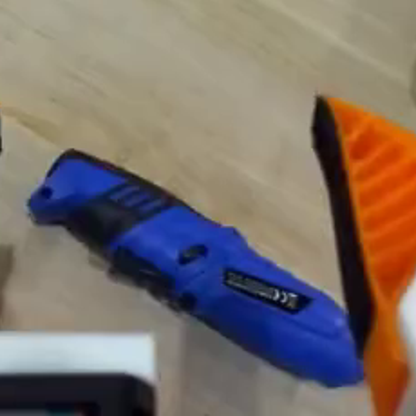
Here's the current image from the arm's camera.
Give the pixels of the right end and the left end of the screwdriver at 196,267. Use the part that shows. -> 363,378 and 48,169
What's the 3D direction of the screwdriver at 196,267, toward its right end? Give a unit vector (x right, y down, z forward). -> x=0.84, y=0.54, z=0.10
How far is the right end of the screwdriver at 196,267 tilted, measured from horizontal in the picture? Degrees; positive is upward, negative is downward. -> -34
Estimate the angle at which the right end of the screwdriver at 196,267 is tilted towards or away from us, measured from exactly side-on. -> Away from us by 8°.
